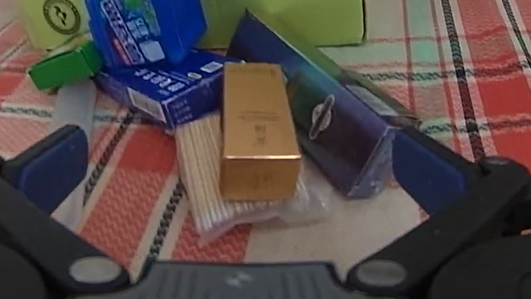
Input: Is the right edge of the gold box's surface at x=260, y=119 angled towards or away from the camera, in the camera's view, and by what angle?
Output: 3° away
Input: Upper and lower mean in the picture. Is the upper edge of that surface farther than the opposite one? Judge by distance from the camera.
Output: yes
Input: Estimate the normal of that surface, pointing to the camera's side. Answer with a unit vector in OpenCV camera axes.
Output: [0.03, -0.78, -0.62]
